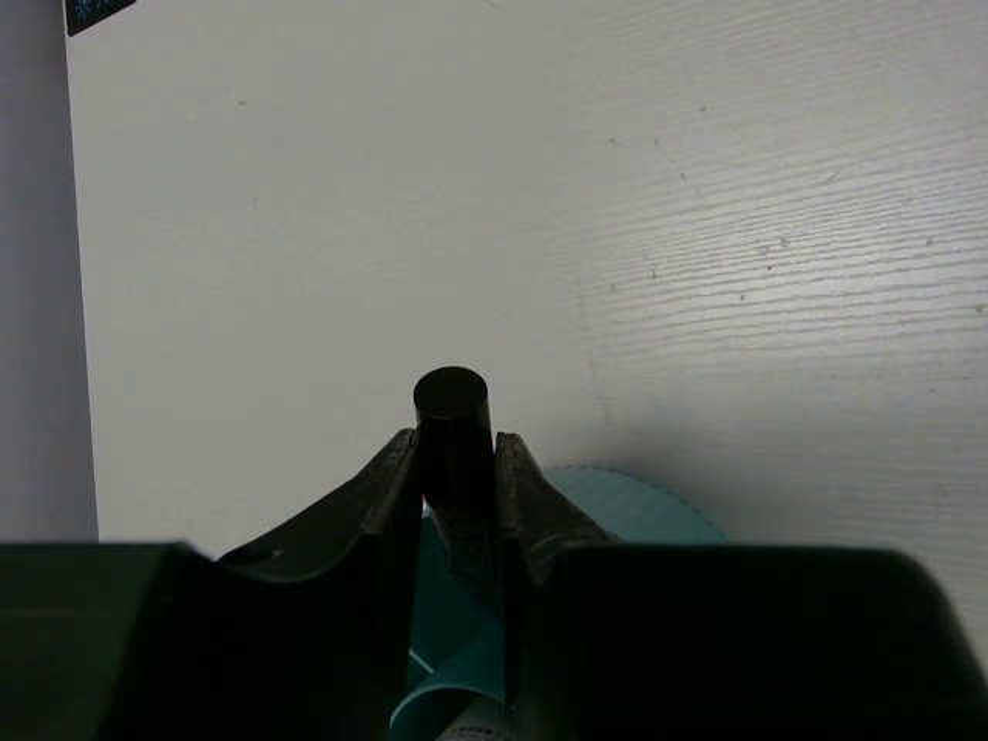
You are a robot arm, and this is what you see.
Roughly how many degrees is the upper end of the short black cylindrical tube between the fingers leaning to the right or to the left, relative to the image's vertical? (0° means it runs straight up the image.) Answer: 7 degrees to the left
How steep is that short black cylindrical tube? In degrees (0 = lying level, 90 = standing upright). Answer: 32 degrees
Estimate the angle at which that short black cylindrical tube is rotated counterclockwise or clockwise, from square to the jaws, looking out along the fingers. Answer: 4 degrees counterclockwise
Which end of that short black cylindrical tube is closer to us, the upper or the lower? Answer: the upper end
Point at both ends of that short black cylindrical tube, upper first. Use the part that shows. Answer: 445,367 and 477,616
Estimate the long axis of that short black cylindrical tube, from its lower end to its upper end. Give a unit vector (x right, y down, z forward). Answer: [-0.06, -0.81, -0.58]
